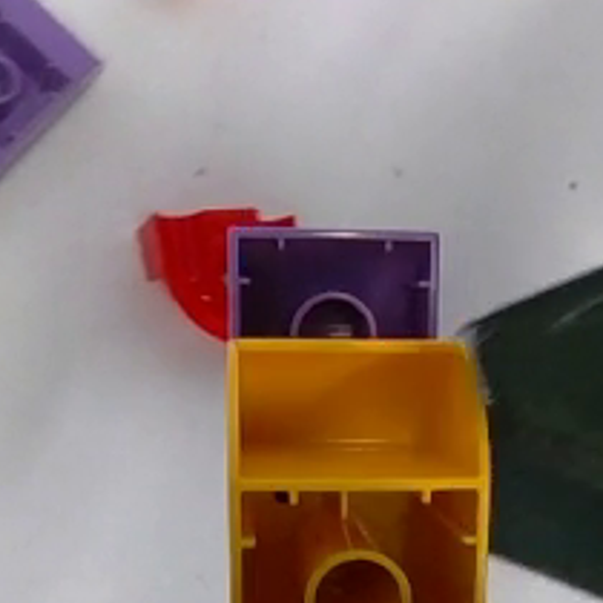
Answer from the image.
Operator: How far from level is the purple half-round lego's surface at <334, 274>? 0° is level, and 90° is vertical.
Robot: 28°
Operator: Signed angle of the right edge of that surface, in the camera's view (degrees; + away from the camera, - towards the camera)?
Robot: 4
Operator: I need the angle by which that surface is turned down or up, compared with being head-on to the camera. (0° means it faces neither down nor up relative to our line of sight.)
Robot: down by 6°
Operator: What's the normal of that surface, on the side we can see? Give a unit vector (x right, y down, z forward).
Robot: (0.05, 0.12, -0.99)
